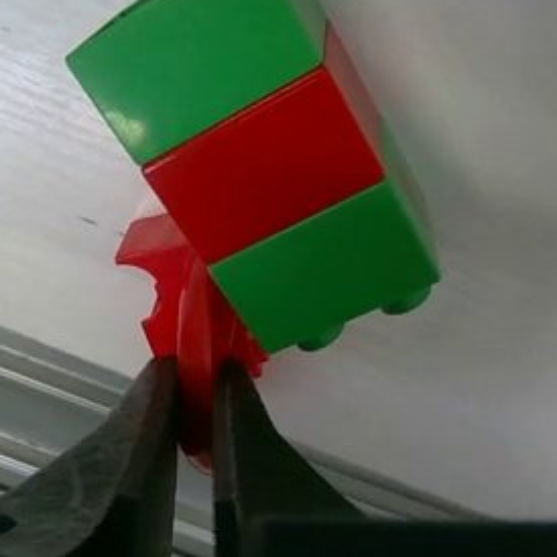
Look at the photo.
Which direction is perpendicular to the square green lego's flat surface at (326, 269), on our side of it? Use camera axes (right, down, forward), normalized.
(-0.05, 0.48, -0.87)
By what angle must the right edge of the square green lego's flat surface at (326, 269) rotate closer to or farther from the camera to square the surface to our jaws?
turn it 6 degrees farther from the camera
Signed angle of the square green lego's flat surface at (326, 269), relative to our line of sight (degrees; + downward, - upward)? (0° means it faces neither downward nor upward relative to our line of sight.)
28
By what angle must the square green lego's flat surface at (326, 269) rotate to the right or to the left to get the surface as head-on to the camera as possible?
0 degrees
